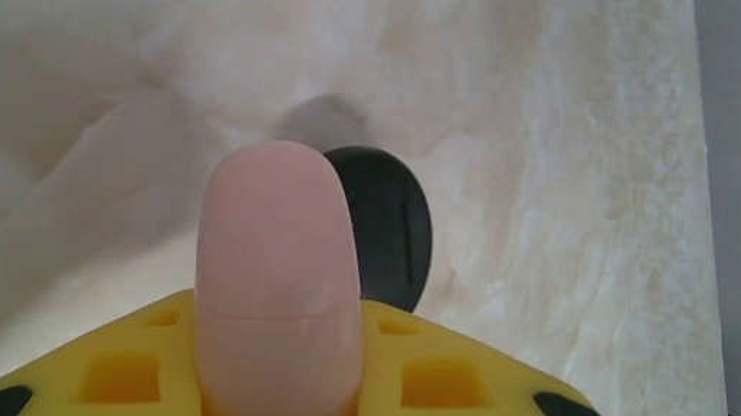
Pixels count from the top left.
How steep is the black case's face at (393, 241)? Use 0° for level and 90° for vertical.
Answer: 3°.
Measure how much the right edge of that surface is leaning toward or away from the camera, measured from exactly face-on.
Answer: Away from the camera by 52°.
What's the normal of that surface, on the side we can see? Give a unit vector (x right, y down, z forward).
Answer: (0.76, 0.05, -0.65)
